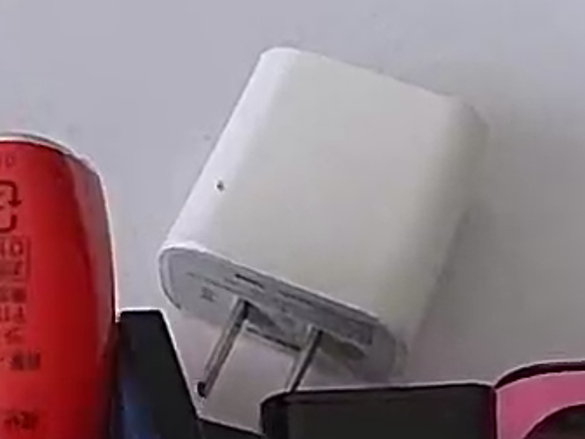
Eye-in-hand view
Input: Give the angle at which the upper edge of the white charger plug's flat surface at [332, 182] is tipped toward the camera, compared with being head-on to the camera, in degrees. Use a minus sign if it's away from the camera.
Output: -30
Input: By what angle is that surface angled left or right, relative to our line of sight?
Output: 5 deg right
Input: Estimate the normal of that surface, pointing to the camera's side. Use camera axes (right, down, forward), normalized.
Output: (0.05, -0.47, -0.88)
